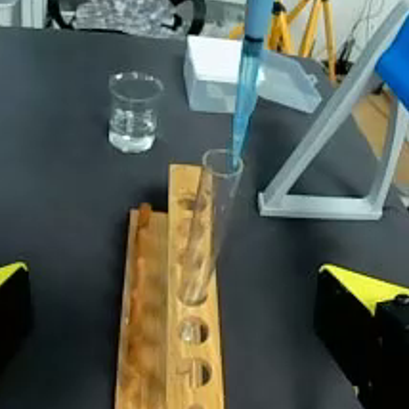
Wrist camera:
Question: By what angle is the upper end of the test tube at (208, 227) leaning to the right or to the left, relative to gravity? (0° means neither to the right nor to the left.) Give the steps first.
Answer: Ends: upper (227, 149); lower (186, 304)
Axis, lower to upper (right, down, forward): [0.15, -0.65, -0.74]
Up: [0.18, -0.67, -0.72]
Result: 2° left

